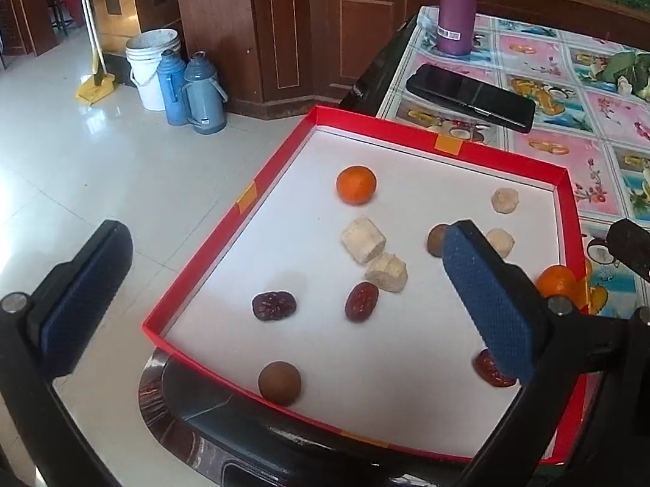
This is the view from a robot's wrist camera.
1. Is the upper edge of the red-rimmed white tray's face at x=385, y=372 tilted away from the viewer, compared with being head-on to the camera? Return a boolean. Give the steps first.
Normal (right, down, forward): [0.06, -0.60, -0.80]
Result: True
